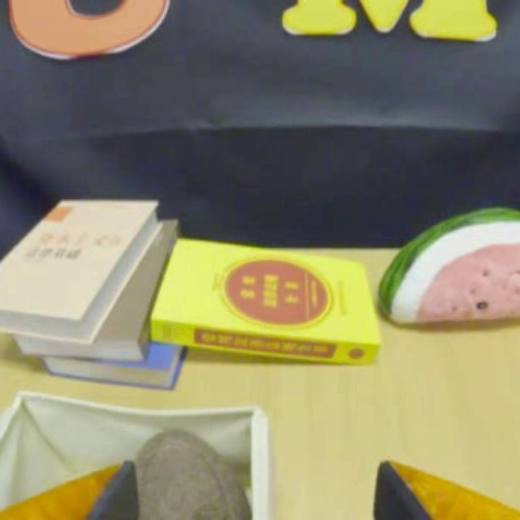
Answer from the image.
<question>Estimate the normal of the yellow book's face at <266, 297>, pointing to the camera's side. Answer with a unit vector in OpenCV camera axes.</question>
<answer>[0.12, -0.76, -0.64]</answer>
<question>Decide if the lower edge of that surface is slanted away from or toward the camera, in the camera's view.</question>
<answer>Toward</answer>
